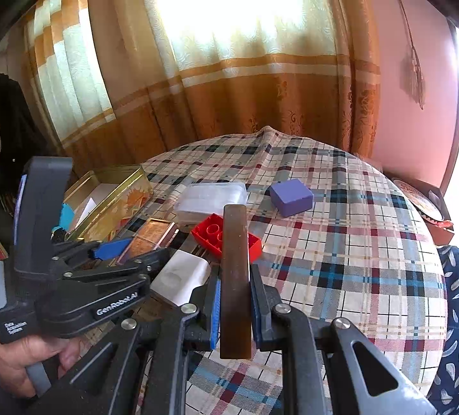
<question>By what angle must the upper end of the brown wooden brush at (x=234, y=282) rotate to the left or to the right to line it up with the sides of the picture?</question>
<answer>0°</answer>
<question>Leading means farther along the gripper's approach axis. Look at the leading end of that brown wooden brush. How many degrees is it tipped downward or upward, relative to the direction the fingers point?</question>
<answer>up by 41°</answer>
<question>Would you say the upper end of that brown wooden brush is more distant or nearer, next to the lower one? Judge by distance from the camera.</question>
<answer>more distant</answer>
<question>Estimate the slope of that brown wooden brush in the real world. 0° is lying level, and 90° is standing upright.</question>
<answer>13°</answer>
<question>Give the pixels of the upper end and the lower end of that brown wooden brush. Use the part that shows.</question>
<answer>(x=234, y=204) and (x=235, y=358)</answer>
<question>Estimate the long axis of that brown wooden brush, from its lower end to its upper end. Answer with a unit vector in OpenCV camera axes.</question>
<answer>(0.01, -0.79, 0.62)</answer>
